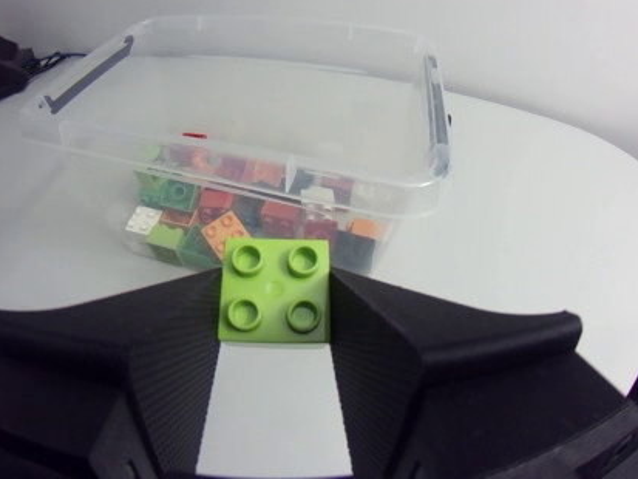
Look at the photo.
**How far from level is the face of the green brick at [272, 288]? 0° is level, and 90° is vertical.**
20 degrees

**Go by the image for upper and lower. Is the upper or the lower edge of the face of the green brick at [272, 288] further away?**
upper

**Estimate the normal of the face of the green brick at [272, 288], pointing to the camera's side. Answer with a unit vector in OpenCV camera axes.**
x=0.09, y=-0.28, z=-0.96

